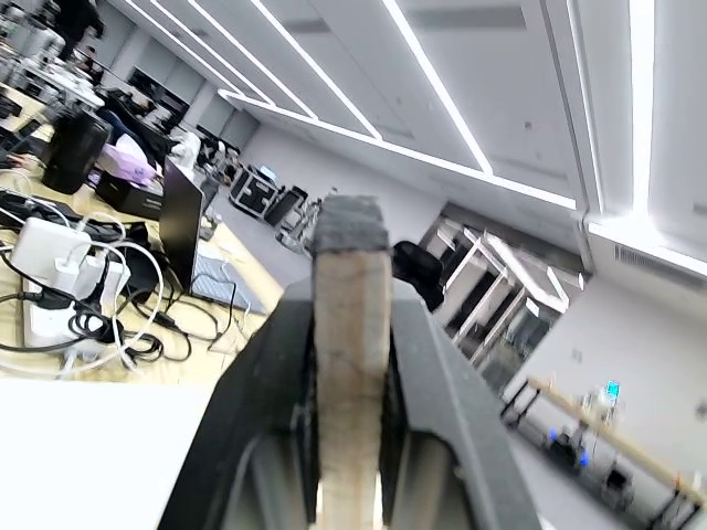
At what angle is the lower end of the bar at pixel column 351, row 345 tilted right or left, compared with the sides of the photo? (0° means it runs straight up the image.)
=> 0°
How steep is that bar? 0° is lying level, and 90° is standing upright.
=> 57°
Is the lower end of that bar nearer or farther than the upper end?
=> farther
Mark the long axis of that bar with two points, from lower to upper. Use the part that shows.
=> column 351, row 529 and column 350, row 195
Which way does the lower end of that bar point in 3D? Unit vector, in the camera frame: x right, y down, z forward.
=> (0.00, 0.96, 0.29)
